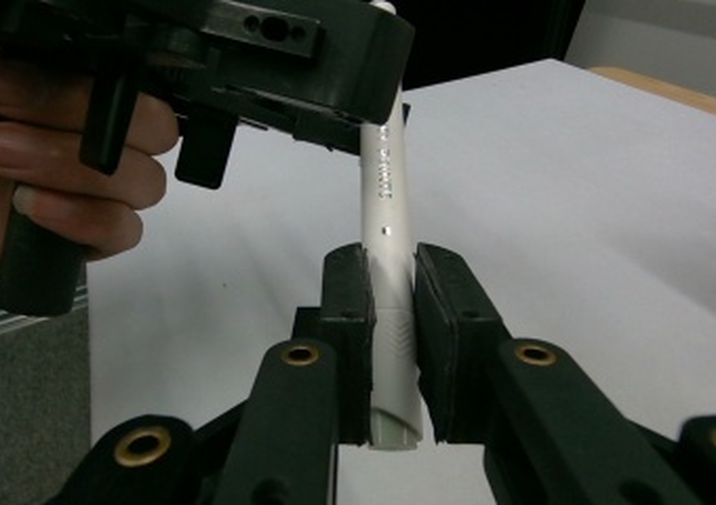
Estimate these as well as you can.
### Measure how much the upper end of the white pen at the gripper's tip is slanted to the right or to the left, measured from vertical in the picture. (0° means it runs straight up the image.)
to the left by 3 degrees

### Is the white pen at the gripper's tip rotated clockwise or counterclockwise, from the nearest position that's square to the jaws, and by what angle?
counterclockwise by 1 degree

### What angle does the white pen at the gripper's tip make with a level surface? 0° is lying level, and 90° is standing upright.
28 degrees

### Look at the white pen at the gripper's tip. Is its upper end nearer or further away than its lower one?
further away

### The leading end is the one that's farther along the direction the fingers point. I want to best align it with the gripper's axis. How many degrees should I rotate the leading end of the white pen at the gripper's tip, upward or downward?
turn it downward by 48 degrees

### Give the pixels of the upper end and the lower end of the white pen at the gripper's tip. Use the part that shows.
(x=381, y=92) and (x=400, y=449)

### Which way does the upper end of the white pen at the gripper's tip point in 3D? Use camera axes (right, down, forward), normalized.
(-0.02, -0.91, 0.40)

